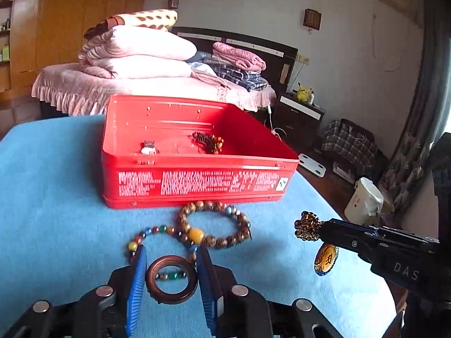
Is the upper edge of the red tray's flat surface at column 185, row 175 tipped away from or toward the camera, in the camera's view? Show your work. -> Normal (right, down, forward): x=0.39, y=0.55, z=-0.74
Result: Toward.
